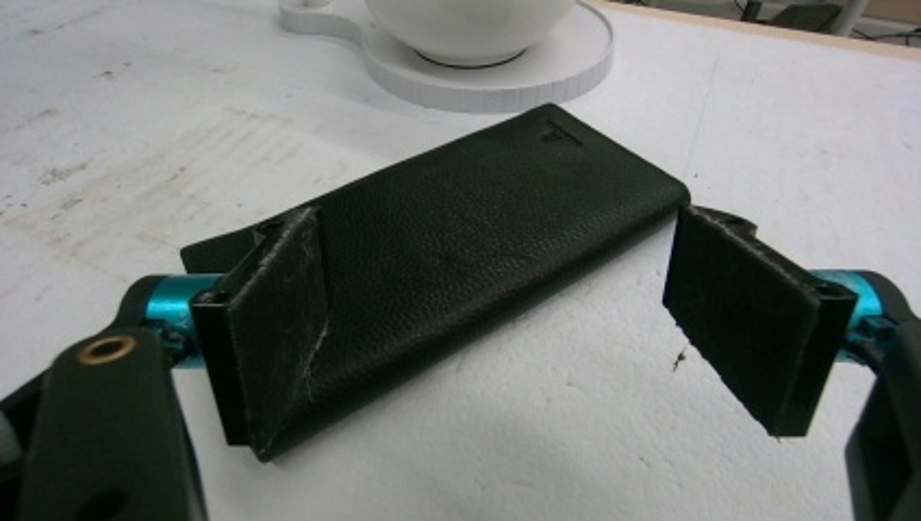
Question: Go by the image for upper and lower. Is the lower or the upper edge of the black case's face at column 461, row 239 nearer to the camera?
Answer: the lower edge

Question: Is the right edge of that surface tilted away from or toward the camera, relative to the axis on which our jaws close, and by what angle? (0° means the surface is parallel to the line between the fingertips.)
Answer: toward the camera by 1°

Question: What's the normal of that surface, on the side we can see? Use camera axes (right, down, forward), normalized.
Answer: [-0.01, -0.67, -0.75]

